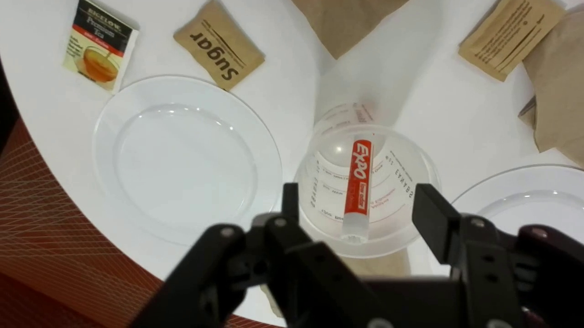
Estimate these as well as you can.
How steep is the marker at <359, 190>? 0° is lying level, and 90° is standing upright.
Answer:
58 degrees
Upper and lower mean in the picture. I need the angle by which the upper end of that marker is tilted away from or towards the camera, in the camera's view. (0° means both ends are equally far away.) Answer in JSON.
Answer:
{"direction": "away", "degrees": 30}
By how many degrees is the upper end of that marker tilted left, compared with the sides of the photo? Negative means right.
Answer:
-5
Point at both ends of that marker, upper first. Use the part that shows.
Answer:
<363, 139> and <354, 242>
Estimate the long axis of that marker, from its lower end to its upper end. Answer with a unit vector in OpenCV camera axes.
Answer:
(0.18, -0.83, 0.53)
